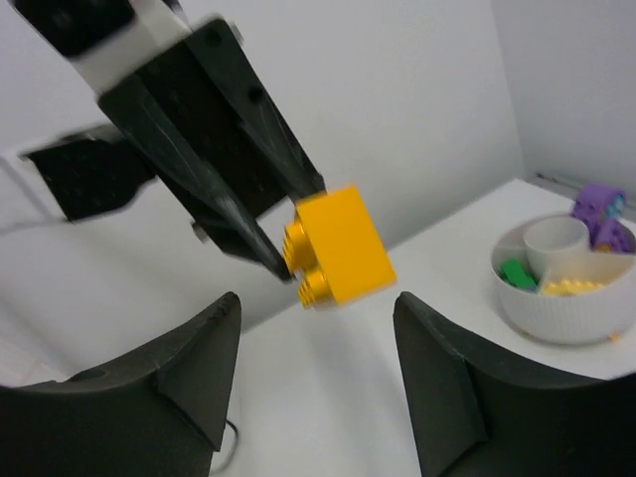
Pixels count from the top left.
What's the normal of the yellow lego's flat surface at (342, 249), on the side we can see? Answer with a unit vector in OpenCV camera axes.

(-0.03, -0.30, -0.96)

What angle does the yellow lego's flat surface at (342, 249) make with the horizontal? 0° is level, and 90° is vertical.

48°

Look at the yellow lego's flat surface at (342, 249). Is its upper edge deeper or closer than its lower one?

deeper

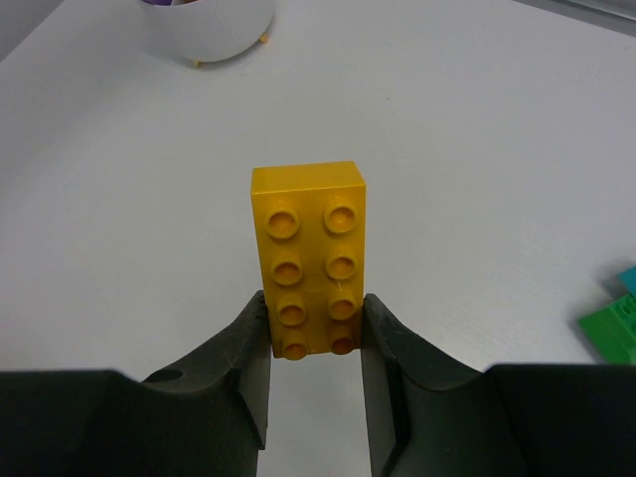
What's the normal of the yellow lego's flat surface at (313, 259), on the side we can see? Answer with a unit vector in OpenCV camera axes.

(0.12, 0.47, -0.87)

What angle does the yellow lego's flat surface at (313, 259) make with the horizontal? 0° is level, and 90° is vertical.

52°

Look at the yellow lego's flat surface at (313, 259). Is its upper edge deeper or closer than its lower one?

closer

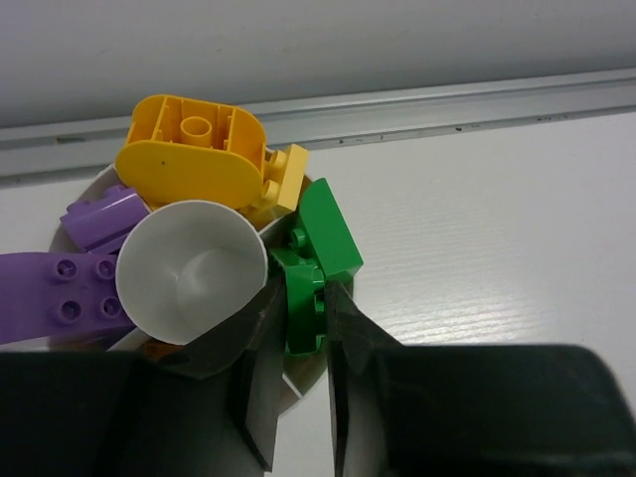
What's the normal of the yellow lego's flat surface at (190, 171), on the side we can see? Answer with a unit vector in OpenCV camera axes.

(-0.06, 0.81, -0.58)

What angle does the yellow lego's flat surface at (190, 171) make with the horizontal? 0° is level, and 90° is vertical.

68°

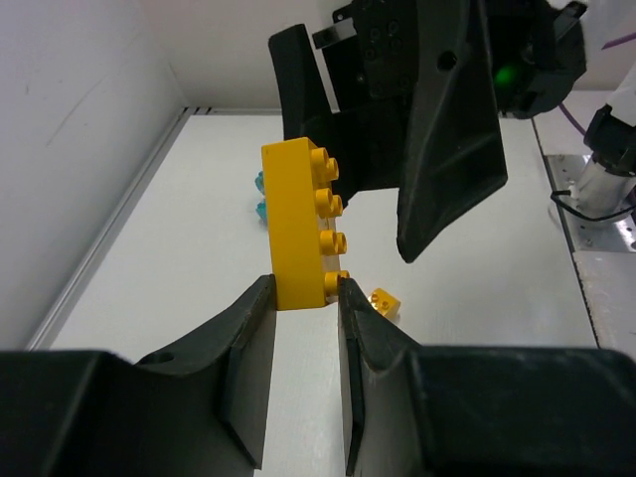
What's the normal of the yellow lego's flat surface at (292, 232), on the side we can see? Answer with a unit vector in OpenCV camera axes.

(-0.18, -0.03, -0.98)

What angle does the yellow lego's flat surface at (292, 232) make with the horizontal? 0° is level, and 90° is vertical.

37°

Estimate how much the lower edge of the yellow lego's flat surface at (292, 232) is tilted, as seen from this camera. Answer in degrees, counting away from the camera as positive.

-3

